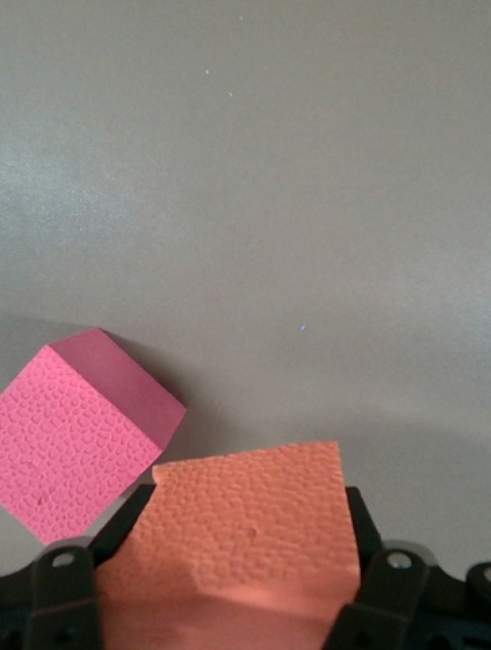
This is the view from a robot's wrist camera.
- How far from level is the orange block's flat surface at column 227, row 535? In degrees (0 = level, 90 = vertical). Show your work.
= Normal (right, down, forward): x=-0.08, y=-0.95, z=-0.29
Up: x=-0.05, y=0.10, z=-0.99
Result: 79 degrees
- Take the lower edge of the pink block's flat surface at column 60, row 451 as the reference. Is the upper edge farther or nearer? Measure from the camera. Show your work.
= Normal (right, down, forward): x=-0.05, y=0.09, z=-0.99
Result: Nearer
